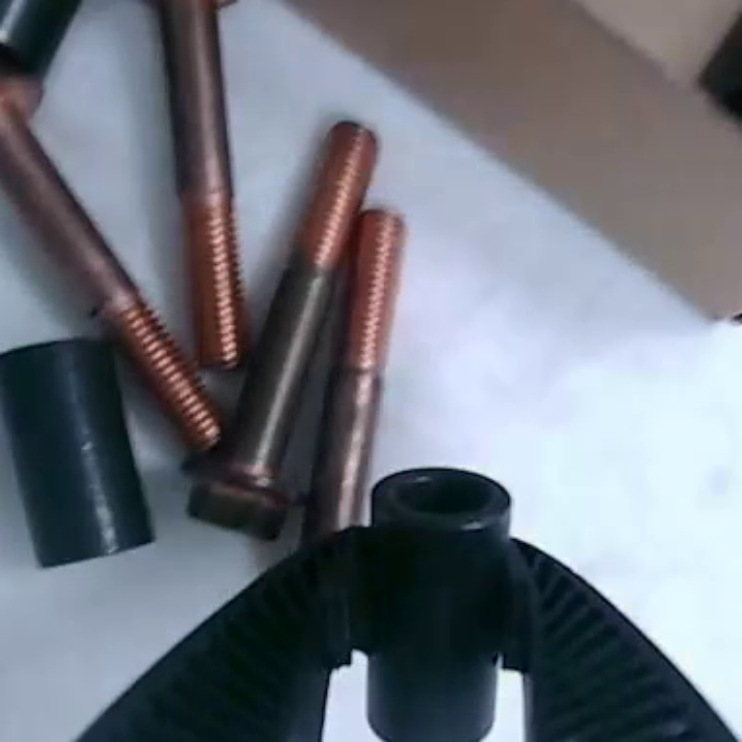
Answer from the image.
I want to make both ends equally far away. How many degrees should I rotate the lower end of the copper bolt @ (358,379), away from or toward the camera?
turn it away from the camera by 12 deg

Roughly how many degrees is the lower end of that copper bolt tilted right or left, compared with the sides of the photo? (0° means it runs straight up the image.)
left by 10 deg

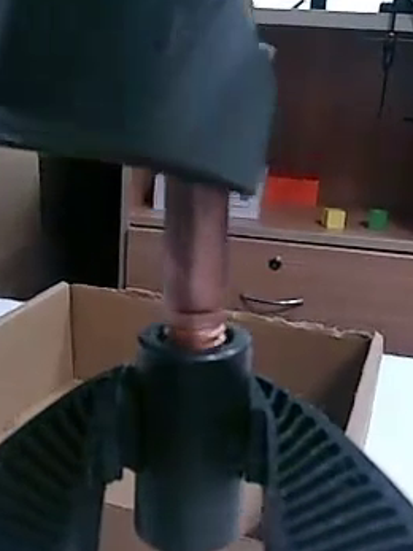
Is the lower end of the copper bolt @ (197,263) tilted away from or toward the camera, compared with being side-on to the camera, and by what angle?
away by 6 deg

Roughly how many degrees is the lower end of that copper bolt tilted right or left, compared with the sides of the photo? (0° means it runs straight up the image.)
left by 2 deg

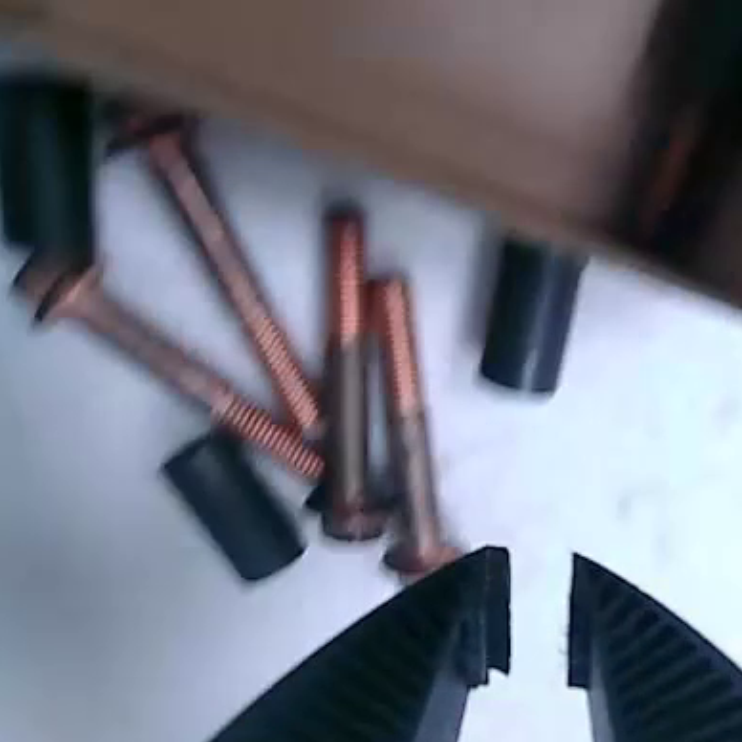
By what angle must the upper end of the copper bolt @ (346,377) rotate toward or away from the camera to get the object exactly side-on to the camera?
turn it away from the camera by 13 deg

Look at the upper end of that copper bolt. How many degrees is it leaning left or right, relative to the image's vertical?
0 deg

